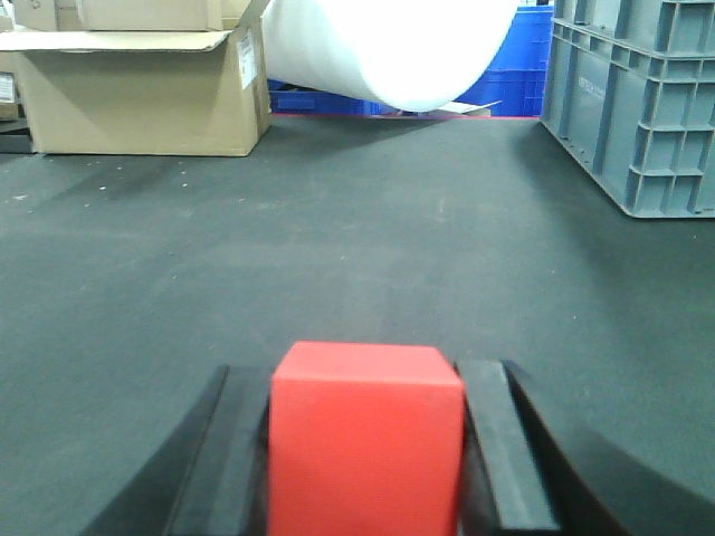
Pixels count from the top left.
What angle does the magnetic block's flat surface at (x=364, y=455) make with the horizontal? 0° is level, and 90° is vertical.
68 deg

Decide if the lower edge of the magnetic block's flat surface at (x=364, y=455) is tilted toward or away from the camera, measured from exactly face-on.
away

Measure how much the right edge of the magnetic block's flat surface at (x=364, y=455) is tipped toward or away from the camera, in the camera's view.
1 deg away

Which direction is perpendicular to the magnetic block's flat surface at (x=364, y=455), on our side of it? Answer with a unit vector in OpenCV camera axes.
[0.00, 0.14, -0.99]

